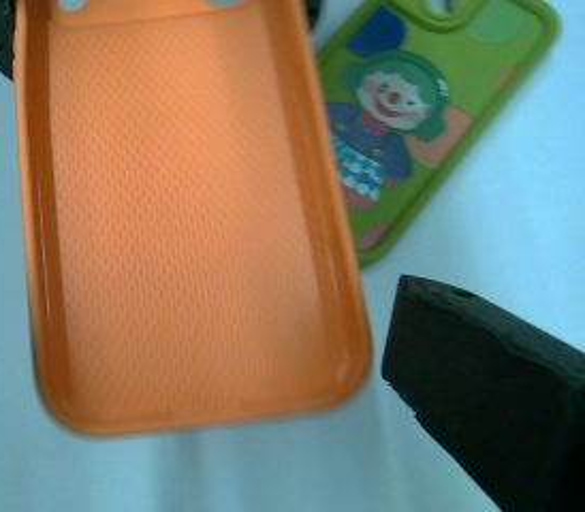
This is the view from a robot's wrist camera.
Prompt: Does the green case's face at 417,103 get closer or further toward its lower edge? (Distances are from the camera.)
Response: Closer

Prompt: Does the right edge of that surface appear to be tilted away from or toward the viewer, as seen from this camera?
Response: Away

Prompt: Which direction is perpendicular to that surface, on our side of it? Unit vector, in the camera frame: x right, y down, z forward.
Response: (0.29, -0.23, -0.93)

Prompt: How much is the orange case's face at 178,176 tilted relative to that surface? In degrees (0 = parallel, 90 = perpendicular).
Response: 3°

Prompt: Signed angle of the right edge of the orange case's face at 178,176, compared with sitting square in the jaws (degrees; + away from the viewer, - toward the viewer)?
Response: -1

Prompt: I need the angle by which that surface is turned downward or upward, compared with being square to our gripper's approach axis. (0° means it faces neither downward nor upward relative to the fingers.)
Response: Up by 27°

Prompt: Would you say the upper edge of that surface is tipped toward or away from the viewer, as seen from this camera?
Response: Away

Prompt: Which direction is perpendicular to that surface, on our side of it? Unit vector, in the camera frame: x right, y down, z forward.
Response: (0.31, -0.18, -0.94)

